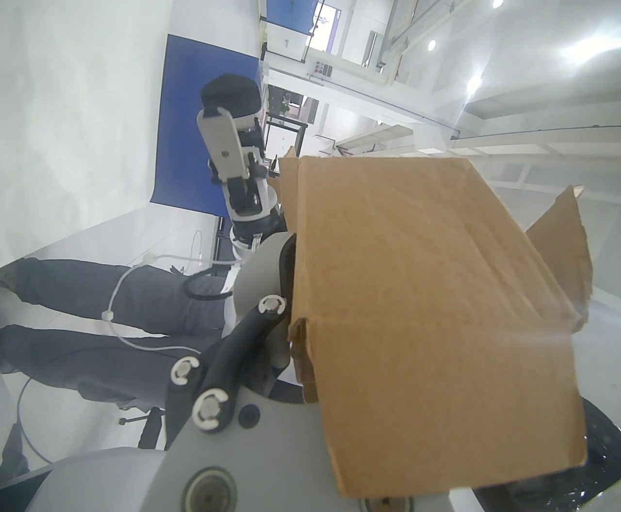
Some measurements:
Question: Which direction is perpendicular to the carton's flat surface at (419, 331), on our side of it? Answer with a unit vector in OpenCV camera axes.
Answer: [0.04, -0.54, -0.84]

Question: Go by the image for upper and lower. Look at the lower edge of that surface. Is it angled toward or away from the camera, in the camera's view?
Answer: Toward

